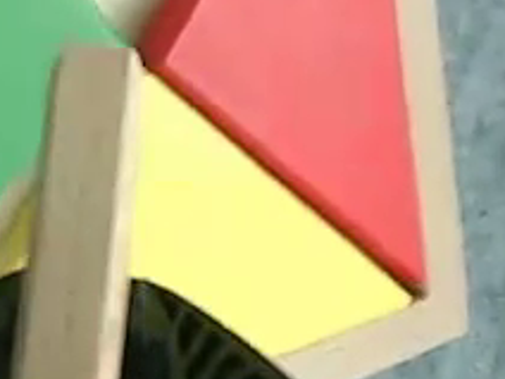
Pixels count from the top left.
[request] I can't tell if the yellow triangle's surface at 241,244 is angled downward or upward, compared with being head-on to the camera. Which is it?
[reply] downward
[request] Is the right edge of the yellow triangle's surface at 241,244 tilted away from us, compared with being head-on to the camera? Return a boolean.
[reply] true
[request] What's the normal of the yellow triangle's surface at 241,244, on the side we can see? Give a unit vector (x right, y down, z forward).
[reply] [0.64, 0.15, -0.75]
